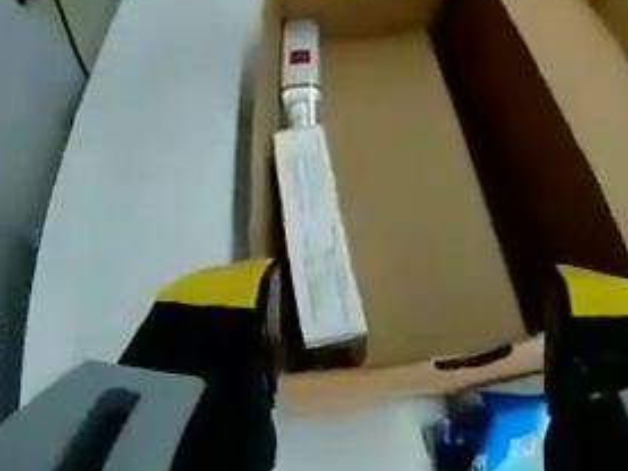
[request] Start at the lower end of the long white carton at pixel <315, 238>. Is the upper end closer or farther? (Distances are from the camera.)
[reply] Farther
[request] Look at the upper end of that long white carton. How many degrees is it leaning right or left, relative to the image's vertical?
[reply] Left by 11 deg
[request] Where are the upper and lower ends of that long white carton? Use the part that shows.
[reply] <296, 124> and <338, 350>
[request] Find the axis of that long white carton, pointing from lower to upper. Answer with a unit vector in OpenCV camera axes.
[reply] x=-0.14, y=-0.86, z=0.50
